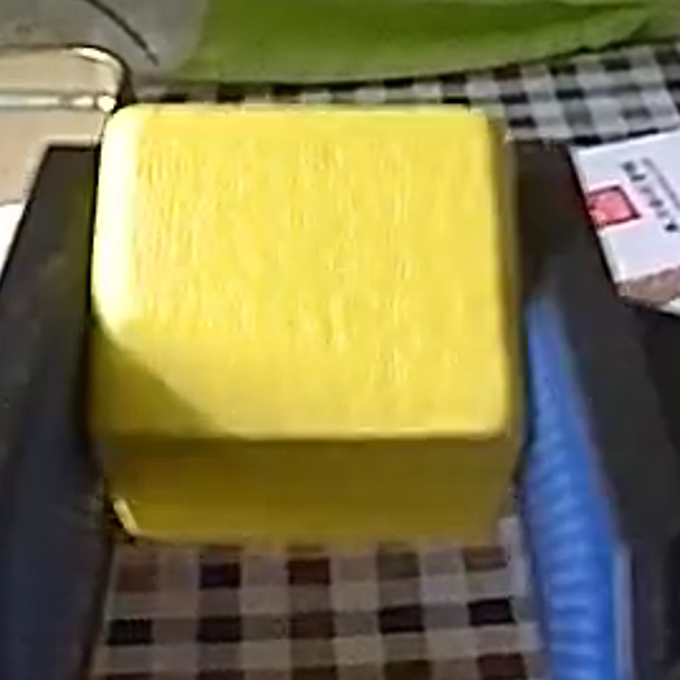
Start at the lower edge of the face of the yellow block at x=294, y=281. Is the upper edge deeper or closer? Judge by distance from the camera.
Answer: Deeper
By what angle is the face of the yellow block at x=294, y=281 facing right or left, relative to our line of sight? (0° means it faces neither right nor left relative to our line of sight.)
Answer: Left by 2°
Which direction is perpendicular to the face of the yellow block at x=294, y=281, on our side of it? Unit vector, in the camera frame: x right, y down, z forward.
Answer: x=0.00, y=-0.30, z=-0.96
